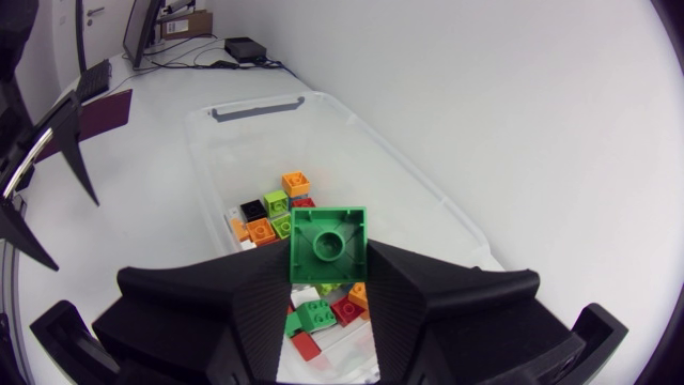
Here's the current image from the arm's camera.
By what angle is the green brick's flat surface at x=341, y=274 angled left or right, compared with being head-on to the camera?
right by 5°
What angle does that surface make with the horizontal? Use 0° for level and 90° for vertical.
20°
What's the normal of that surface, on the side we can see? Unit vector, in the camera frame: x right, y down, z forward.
(0.09, -0.43, -0.90)
